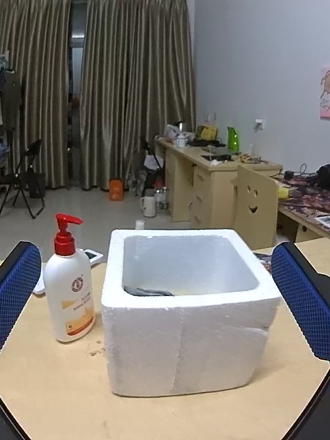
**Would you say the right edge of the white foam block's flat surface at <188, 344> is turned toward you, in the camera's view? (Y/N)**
N

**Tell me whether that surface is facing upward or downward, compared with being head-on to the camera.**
down

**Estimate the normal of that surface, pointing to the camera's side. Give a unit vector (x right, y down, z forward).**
[0.11, 0.38, -0.92]

